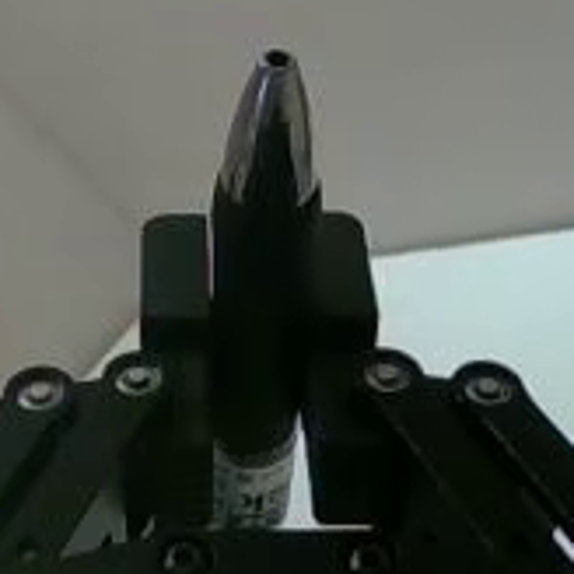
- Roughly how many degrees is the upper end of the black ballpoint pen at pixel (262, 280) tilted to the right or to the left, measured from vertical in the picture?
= 5 degrees right
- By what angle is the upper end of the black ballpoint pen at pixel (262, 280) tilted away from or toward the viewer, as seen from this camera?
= 43 degrees toward
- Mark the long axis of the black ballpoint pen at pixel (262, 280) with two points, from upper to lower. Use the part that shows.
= (280, 50) and (242, 526)
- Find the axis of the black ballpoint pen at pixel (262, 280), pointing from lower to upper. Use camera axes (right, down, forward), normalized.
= [0.08, -0.75, -0.66]
